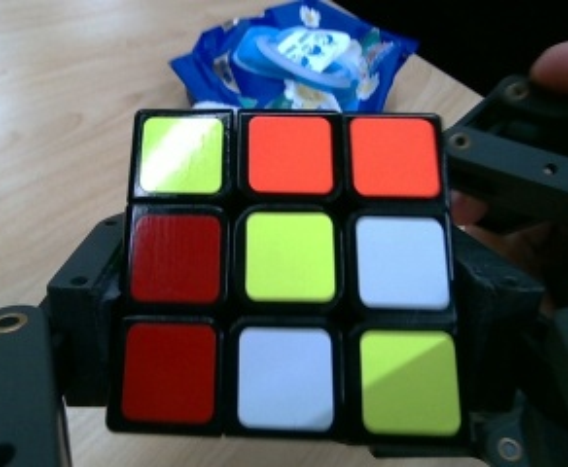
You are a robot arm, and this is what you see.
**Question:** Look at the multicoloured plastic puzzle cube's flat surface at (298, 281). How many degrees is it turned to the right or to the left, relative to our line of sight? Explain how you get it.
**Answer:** Normal (right, down, forward): x=0.06, y=-0.24, z=-0.97
Result: 5 deg to the right.

